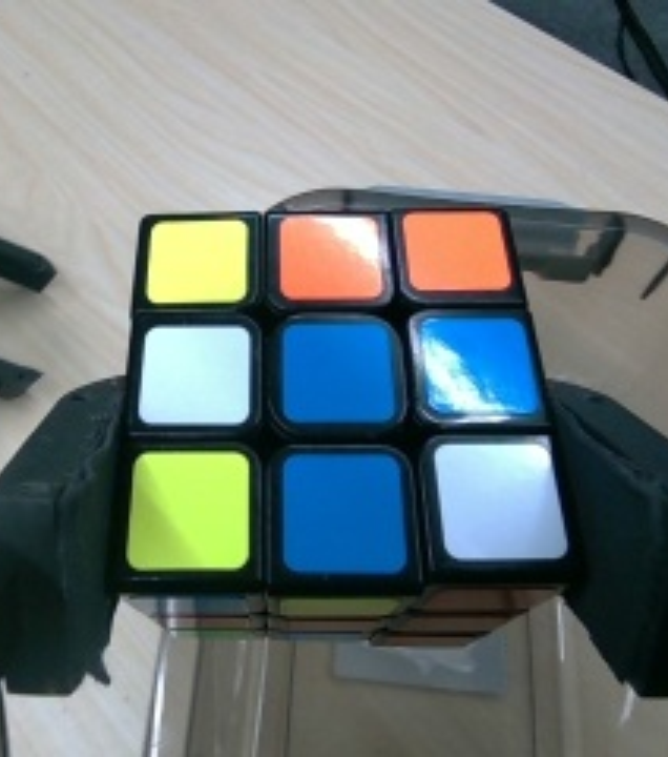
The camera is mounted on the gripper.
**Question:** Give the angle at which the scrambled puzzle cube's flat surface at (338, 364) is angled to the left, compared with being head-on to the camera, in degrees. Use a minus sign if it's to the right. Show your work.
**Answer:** Normal (right, down, forward): x=0.08, y=-0.41, z=-0.91
Result: -6

